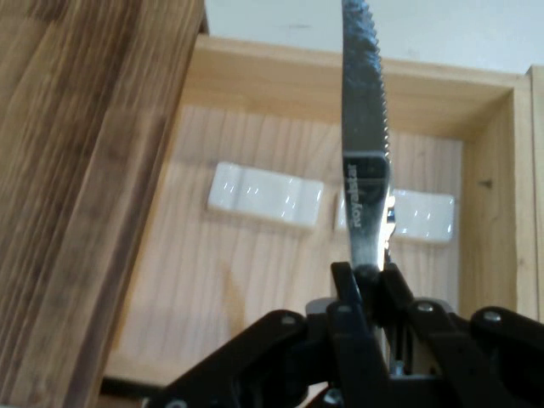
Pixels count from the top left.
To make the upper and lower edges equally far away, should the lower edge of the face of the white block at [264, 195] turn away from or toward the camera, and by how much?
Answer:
turn it away from the camera by 19°
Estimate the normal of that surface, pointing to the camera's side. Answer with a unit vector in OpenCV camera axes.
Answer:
x=-0.03, y=-0.31, z=-0.95
